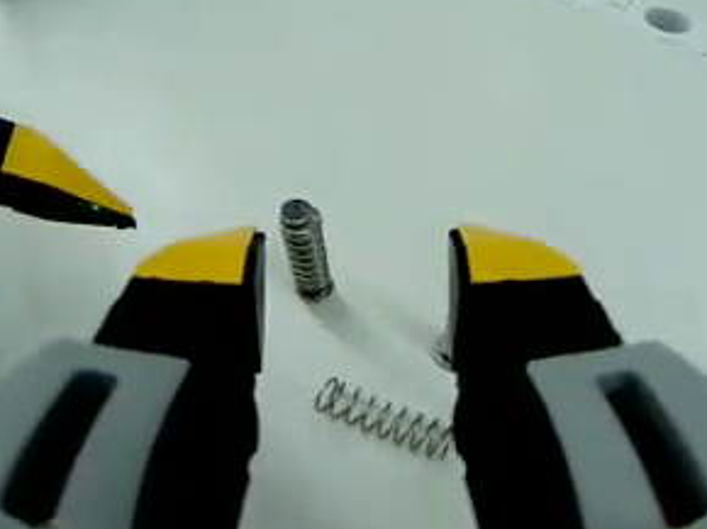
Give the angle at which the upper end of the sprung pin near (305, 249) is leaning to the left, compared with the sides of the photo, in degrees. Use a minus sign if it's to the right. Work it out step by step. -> Ends: upper (295, 199); lower (317, 298)
Result: 12
